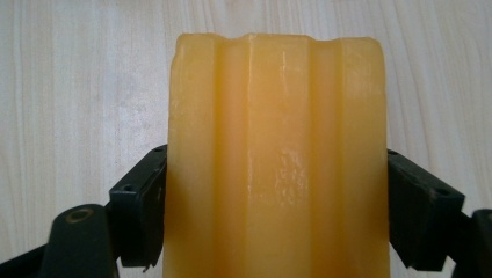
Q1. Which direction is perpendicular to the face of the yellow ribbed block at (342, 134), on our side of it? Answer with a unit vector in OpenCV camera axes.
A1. x=-0.01, y=-0.08, z=-1.00

